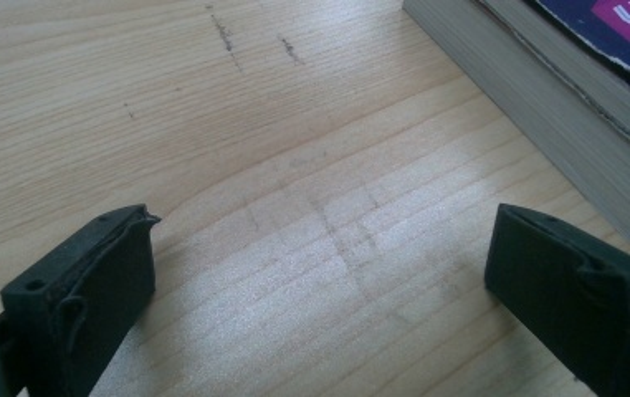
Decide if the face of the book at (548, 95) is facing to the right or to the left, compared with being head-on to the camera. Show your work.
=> Normal (right, down, forward): (-0.88, 0.39, -0.27)
Result: Left
